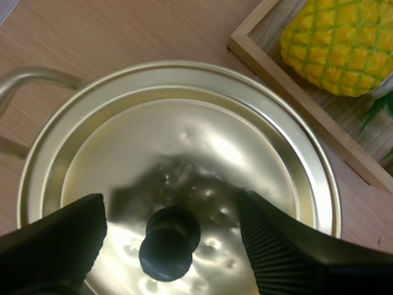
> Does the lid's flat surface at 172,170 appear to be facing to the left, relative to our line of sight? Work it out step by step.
Normal (right, down, forward): (-0.08, 0.08, -0.99)
Result: Yes
